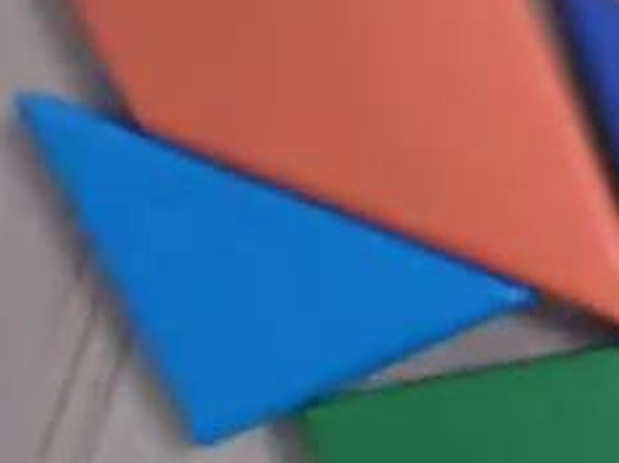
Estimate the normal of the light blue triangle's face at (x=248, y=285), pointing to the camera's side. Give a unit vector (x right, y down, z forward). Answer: x=-0.31, y=0.04, z=-0.95
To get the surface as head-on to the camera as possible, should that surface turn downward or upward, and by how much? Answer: Turn it 5° up.
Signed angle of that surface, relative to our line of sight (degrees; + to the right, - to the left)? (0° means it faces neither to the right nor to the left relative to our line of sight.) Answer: -21
